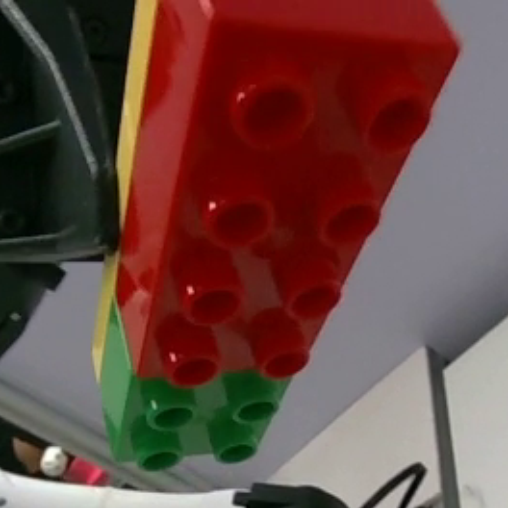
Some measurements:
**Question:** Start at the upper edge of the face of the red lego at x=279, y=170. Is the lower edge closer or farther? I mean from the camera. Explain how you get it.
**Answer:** Normal (right, down, forward): [0.06, 0.68, -0.73]
Result: Farther.

